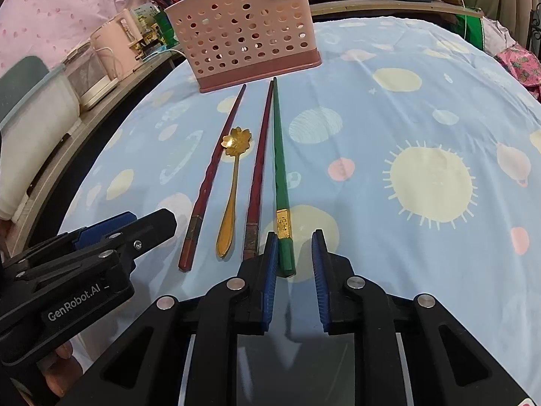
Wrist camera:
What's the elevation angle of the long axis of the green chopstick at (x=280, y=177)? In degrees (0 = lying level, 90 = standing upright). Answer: 1°
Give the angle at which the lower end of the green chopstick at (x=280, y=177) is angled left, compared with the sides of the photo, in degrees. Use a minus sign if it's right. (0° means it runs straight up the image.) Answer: -4
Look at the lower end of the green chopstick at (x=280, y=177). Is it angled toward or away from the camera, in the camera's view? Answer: Toward
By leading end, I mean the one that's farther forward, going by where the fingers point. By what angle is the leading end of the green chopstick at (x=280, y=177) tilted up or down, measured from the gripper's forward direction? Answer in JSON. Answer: {"direction": "up", "degrees": 33}
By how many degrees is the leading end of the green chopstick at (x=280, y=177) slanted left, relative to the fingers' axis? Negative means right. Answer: 6
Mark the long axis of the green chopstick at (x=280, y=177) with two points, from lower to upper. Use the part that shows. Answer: (x=288, y=277) and (x=274, y=78)
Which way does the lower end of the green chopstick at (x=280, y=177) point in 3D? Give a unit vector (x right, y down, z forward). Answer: x=0.03, y=0.80, z=-0.60
